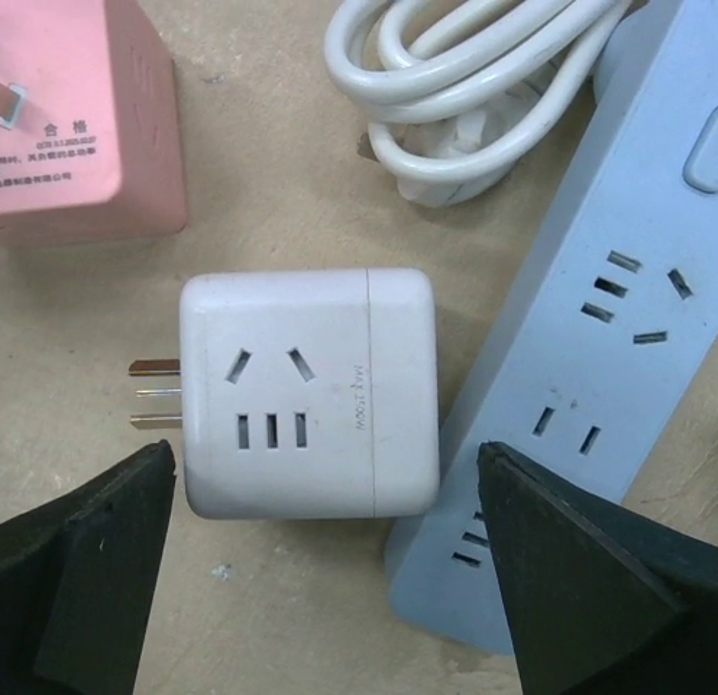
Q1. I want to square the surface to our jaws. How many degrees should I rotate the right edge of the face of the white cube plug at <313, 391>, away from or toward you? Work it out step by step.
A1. Normal (right, down, forward): x=0.01, y=-0.01, z=-1.00
Line between the fingertips: x=1.00, y=0.00, z=0.04
Result: turn it away from me by 2°

